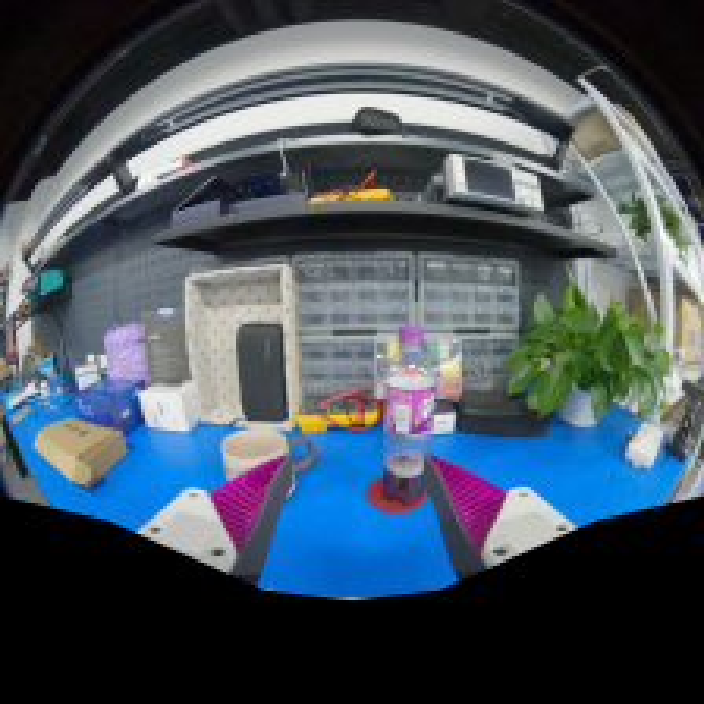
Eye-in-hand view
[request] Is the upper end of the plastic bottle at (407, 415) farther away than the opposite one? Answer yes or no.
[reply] no
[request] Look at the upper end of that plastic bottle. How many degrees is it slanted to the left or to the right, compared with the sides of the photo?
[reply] 4 degrees right
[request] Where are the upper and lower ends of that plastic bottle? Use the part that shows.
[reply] (412, 328) and (399, 501)
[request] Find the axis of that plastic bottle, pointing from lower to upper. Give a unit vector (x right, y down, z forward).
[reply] (0.01, -0.99, -0.17)
